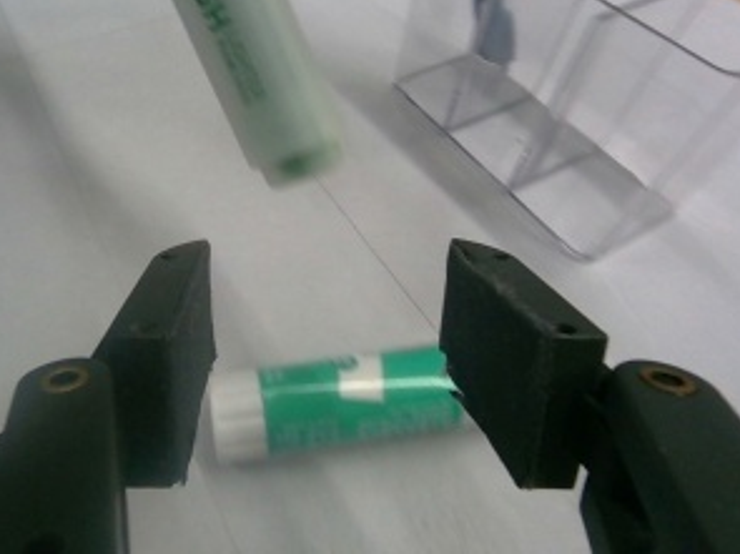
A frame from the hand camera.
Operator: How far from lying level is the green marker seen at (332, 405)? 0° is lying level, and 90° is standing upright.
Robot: 1°
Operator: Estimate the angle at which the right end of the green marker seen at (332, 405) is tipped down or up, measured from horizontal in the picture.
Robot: 10° up
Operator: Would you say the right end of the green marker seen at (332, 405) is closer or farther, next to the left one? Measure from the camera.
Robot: Farther
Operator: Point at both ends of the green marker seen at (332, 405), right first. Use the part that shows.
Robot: (454, 383) and (212, 426)
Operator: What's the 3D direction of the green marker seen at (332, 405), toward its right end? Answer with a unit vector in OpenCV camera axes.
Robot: [0.96, -0.15, 0.26]
